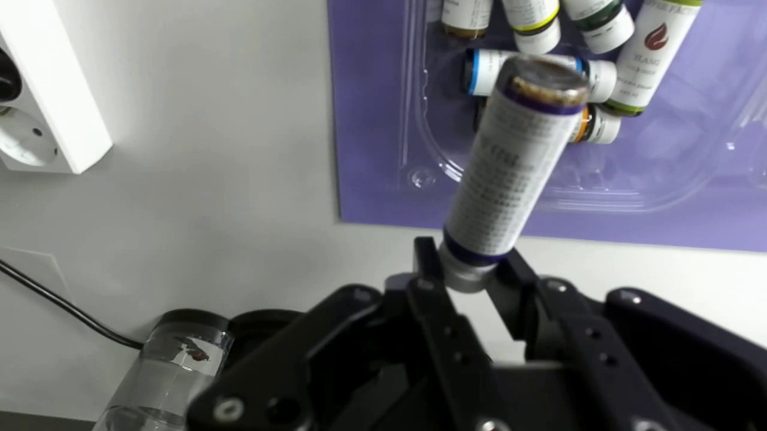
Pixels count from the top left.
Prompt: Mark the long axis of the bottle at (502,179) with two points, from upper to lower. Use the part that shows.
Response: (555,57) and (454,289)

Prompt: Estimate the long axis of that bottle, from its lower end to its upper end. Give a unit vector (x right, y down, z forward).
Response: x=0.17, y=-0.74, z=-0.65

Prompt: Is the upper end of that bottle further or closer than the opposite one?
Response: Closer.

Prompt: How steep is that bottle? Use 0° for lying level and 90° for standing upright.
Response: 2 deg.

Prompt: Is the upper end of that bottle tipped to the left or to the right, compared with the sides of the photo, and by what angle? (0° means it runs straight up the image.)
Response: 24 deg to the right.

